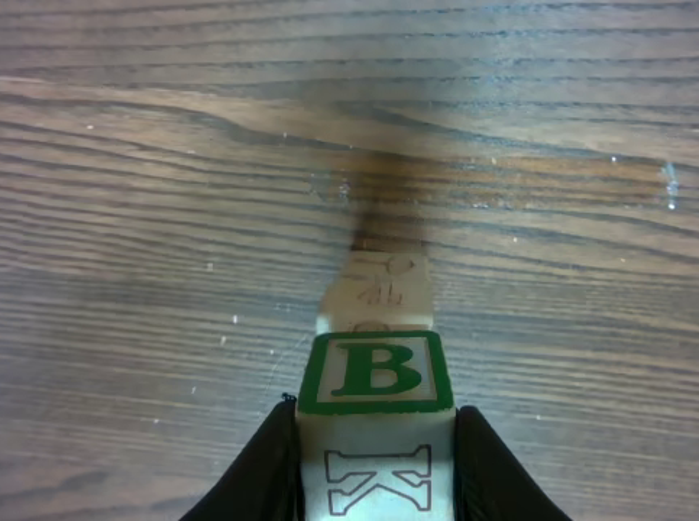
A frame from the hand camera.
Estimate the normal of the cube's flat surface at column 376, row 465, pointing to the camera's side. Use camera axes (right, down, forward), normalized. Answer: (-0.09, 0.19, -0.98)
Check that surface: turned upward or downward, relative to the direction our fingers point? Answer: upward
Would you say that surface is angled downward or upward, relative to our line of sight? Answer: downward
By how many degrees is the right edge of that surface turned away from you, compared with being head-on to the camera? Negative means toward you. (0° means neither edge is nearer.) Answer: -2
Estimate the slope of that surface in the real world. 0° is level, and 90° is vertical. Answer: 5 deg
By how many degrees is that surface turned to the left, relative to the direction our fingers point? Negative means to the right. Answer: 0
